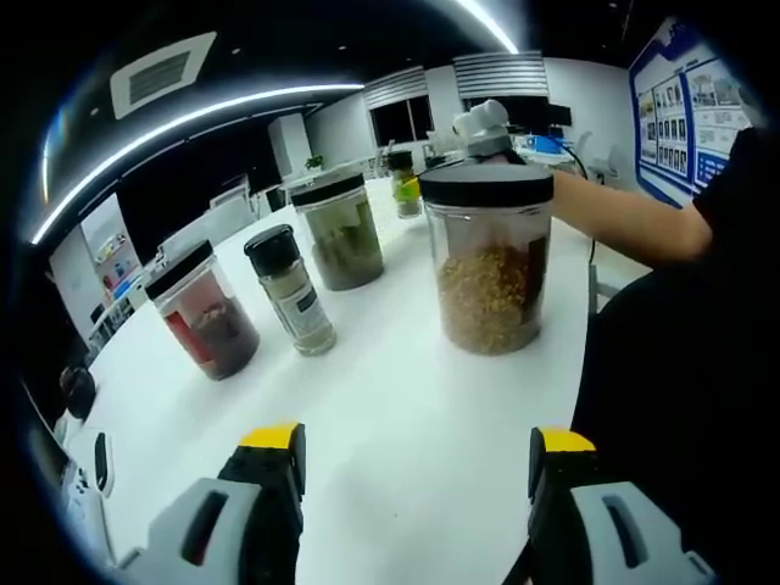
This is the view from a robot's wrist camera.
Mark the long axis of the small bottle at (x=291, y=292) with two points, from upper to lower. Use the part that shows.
(x=265, y=230) and (x=322, y=353)
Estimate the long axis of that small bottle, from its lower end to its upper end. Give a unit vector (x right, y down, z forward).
(-0.22, -0.84, -0.50)
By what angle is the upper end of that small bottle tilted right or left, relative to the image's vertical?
25 degrees left
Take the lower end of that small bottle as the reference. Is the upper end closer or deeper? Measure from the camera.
Closer
